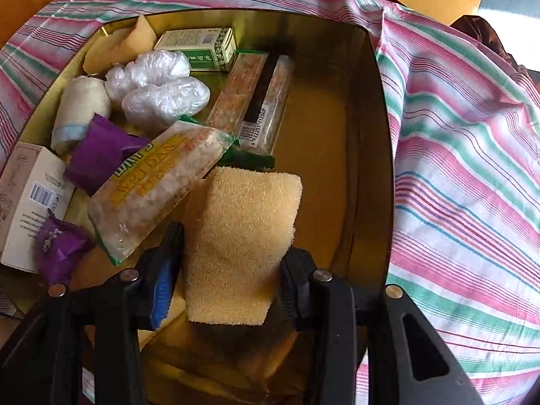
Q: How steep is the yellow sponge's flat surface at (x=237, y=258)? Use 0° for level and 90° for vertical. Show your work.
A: Normal (right, down, forward): (0.14, 0.20, -0.97)
Up: (0.02, -0.28, -0.96)
Result: 28°
